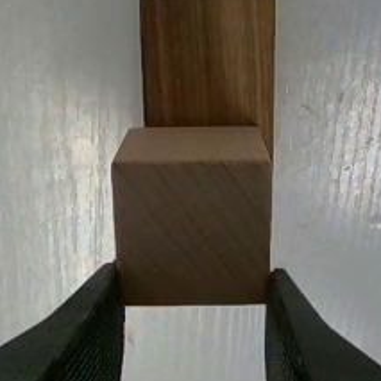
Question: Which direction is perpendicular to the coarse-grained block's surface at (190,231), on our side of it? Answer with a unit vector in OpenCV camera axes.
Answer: [-0.03, 0.27, -0.96]

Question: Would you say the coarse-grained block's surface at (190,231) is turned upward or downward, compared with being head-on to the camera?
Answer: down

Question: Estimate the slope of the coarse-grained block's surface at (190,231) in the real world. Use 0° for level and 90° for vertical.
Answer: 2 deg

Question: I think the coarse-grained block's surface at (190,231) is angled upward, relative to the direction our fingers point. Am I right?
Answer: yes

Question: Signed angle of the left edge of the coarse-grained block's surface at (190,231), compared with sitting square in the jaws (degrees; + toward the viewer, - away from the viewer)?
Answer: 2

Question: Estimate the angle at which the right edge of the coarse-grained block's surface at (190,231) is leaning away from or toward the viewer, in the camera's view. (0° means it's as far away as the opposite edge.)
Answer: 1 deg toward

